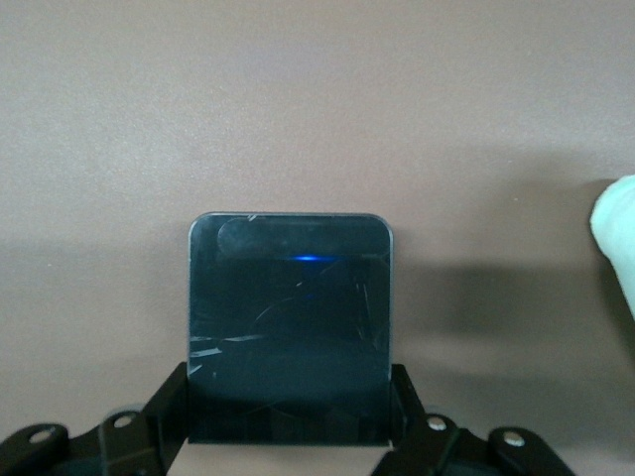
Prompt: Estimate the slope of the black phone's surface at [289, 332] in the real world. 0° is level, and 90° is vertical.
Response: 6°

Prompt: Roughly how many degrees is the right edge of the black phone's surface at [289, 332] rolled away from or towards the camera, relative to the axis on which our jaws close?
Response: 1° away

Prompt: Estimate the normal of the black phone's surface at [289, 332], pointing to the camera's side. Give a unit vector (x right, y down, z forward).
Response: [0.02, -0.04, -1.00]

